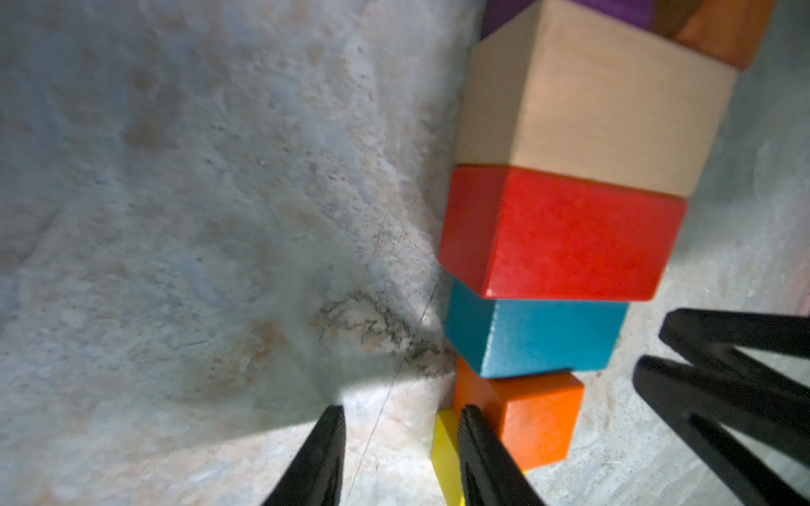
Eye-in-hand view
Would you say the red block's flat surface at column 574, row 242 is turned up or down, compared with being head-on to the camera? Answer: Down.
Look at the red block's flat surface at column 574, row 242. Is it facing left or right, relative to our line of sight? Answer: Right.
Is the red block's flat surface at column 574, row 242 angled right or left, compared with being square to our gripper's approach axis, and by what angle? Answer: 14 deg right.
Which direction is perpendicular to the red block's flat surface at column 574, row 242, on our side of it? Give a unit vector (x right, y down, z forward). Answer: [0.26, 0.26, -0.93]
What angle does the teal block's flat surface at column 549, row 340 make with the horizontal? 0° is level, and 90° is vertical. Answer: 1 deg.
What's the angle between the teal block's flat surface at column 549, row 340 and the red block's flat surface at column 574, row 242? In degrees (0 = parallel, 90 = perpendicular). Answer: 1 deg.
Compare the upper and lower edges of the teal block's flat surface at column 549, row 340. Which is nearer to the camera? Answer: The upper edge.
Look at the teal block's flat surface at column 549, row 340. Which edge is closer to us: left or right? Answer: The left edge.
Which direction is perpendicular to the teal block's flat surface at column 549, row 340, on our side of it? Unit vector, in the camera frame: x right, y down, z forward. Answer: [0.26, 0.27, -0.93]
